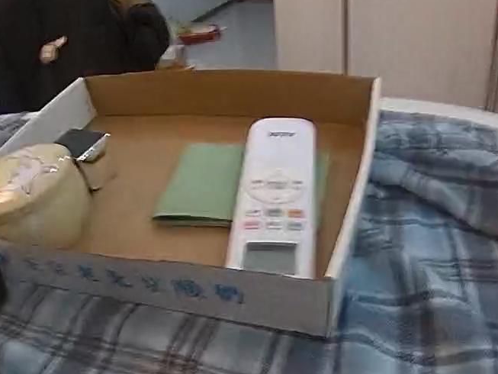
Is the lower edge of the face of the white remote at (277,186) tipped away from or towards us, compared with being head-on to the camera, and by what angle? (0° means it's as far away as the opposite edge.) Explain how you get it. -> Normal (right, down, forward): (-0.06, -0.77, -0.64)
Result: towards us by 50°
